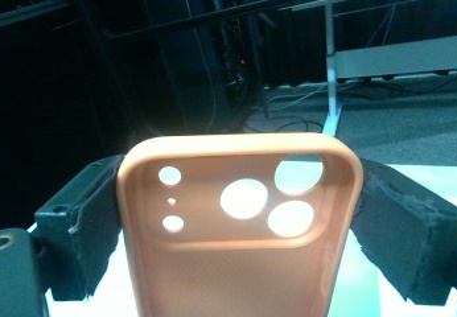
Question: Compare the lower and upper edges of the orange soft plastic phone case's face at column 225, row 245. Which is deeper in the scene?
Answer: lower

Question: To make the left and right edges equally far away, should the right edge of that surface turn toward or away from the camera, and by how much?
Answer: turn it toward the camera by 4 deg

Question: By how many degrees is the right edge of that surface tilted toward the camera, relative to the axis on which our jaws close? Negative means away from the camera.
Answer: 1

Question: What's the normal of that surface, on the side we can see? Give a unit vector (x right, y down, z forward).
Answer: x=0.07, y=0.30, z=-0.95

